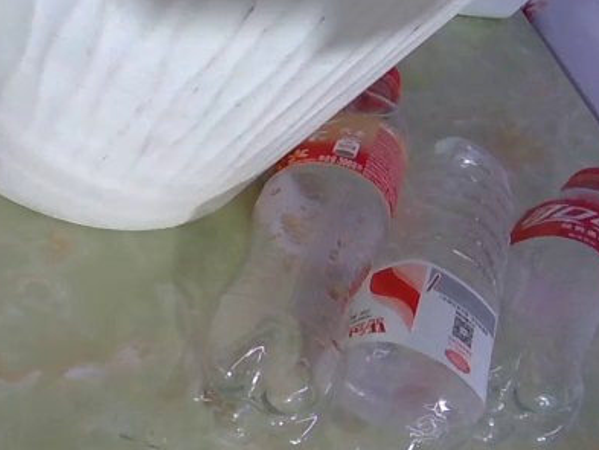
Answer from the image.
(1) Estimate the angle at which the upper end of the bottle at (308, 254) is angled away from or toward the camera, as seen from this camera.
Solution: 43° away
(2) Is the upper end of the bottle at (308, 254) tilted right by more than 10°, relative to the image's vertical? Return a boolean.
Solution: True
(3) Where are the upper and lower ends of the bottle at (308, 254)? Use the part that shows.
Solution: (391, 68) and (233, 421)
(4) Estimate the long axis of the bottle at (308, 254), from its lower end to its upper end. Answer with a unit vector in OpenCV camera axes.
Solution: x=0.31, y=-0.69, z=0.66
